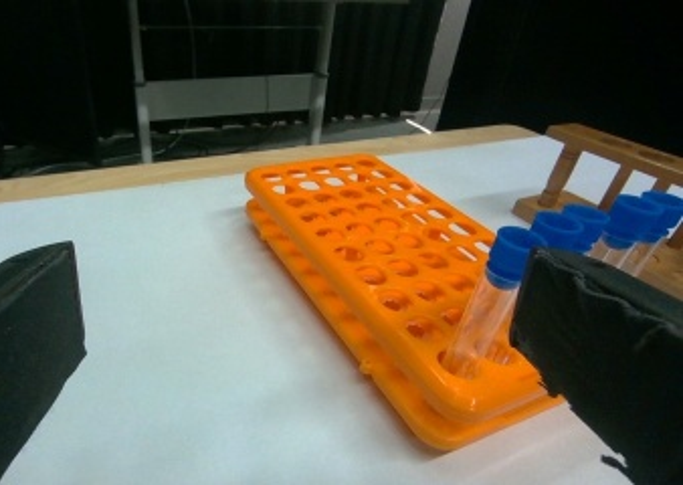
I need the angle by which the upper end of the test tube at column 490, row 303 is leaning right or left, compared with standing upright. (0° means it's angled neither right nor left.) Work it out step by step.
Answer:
Ends: upper column 525, row 229; lower column 456, row 375
Axis, lower to upper (right, down, forward): (0.15, -0.81, -0.56)
Up: (0.16, -0.83, -0.54)
Result: 0 deg
